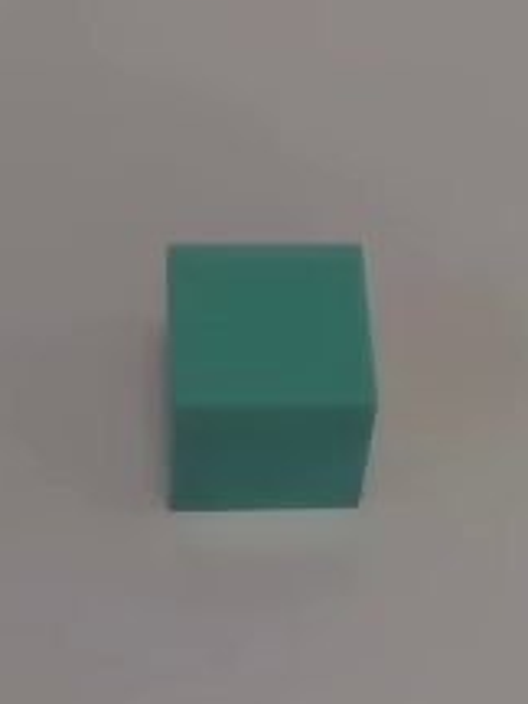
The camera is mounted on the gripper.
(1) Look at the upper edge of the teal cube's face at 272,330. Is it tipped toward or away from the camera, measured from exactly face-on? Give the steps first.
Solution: Normal (right, down, forward): [0.06, -0.59, -0.81]
Result: Away.
